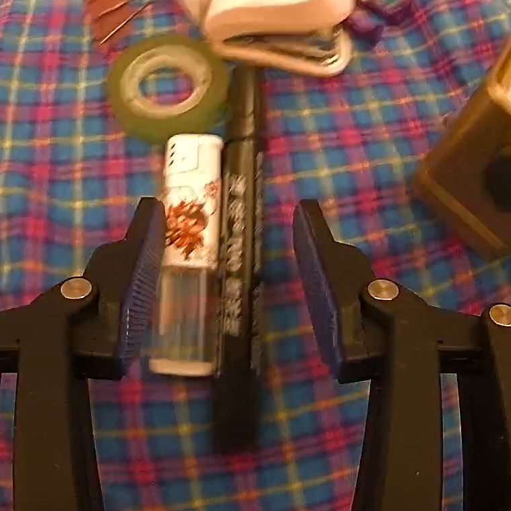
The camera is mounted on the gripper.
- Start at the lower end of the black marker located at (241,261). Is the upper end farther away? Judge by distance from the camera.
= yes
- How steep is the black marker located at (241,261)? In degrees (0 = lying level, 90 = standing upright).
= 1°
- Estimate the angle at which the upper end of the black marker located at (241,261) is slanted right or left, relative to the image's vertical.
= right by 1°
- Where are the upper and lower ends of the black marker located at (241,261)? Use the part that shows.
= (244,65) and (235,452)
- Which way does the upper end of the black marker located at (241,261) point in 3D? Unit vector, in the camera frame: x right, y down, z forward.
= (0.00, -0.98, 0.21)
